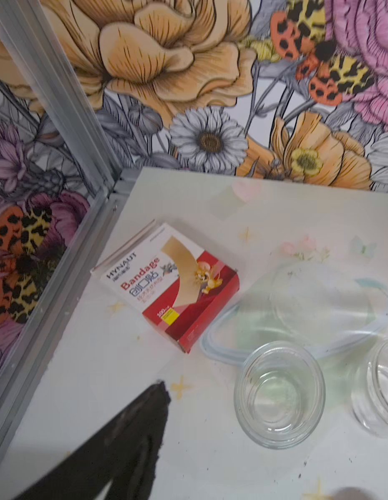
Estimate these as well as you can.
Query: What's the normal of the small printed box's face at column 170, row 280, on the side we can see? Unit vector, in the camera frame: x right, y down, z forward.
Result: x=-0.19, y=-0.57, z=-0.80
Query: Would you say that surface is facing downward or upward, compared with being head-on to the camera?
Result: up
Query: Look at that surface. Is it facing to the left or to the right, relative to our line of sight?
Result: left
